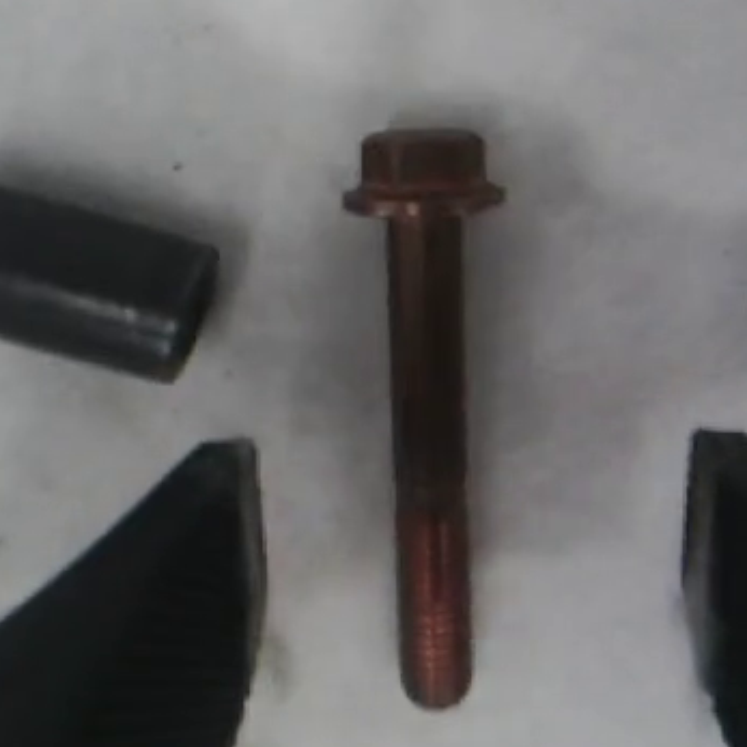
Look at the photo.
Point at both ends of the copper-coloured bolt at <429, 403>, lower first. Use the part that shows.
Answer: <438, 709> and <421, 128>
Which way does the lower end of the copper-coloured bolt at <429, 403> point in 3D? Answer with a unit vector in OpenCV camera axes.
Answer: (0.04, 0.97, 0.25)
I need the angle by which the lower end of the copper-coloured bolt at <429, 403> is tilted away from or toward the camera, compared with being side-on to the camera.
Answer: Away by 17 degrees.
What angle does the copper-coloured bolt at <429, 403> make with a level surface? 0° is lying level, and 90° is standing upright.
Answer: 2 degrees.
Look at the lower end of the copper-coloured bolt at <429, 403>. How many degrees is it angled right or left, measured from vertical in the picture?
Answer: Right by 2 degrees.
